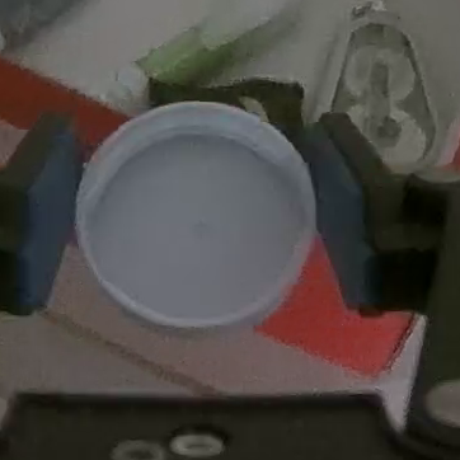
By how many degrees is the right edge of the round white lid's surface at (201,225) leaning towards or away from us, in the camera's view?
towards by 2°
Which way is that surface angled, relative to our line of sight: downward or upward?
up
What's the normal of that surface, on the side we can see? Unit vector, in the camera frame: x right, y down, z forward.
x=0.00, y=-0.20, z=-0.98
